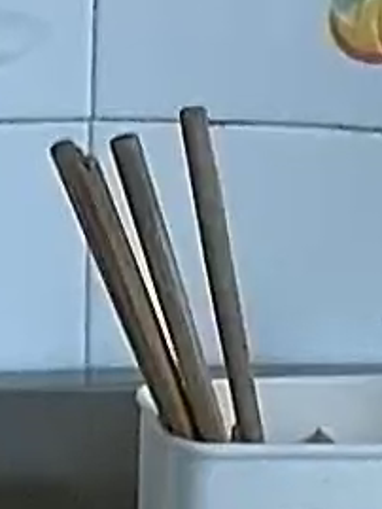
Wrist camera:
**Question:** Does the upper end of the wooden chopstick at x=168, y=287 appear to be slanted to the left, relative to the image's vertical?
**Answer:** yes

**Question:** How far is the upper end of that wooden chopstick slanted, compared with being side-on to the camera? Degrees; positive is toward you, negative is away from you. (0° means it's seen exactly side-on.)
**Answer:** 30

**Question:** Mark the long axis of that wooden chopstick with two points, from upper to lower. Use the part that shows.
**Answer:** x=122, y=132 and x=212, y=444

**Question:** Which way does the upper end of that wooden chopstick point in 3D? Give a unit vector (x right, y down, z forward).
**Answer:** (-0.23, -0.85, -0.48)

